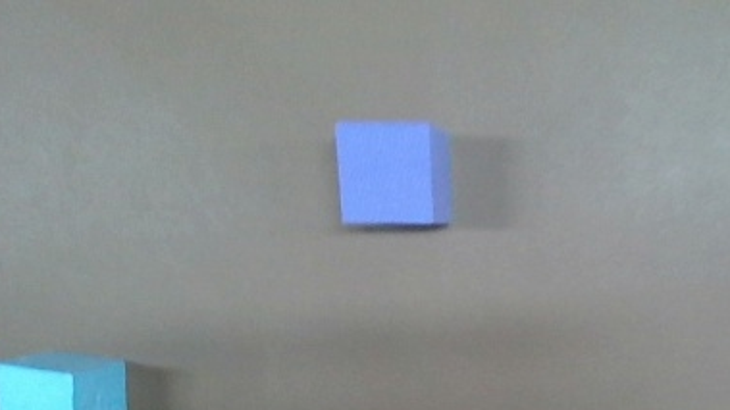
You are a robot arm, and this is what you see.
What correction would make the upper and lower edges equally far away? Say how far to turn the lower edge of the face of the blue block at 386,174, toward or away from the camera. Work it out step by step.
Normal (right, down, forward): (-0.30, 0.08, -0.95)
Result: Turn it toward the camera by 2°
